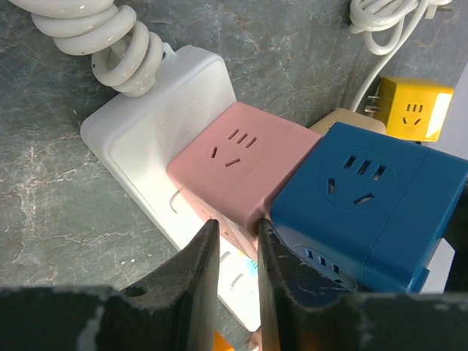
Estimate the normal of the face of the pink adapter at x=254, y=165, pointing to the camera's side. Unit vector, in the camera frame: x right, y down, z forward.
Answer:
x=-0.30, y=-0.57, z=-0.77
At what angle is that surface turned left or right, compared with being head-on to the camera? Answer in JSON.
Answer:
{"direction": "left", "degrees": 18}
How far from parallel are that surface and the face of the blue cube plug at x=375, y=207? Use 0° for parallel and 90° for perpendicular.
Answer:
1°.
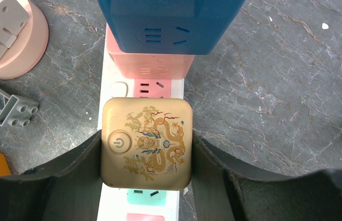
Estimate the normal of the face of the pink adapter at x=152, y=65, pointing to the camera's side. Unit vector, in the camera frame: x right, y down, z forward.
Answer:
x=-0.02, y=0.99, z=-0.12
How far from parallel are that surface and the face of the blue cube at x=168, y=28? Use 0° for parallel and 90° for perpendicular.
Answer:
2°.
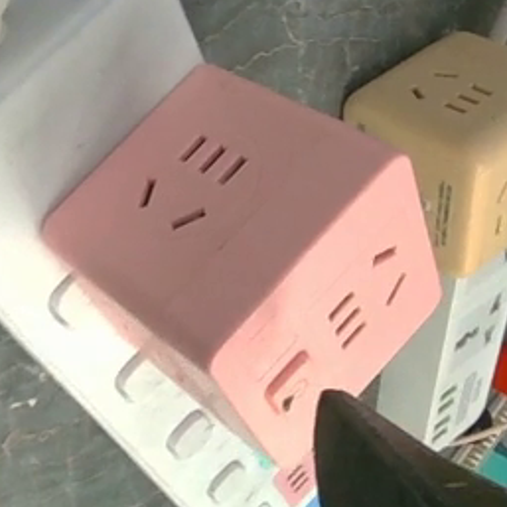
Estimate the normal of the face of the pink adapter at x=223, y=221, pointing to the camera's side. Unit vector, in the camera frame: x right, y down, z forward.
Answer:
x=-0.28, y=-0.53, z=-0.80
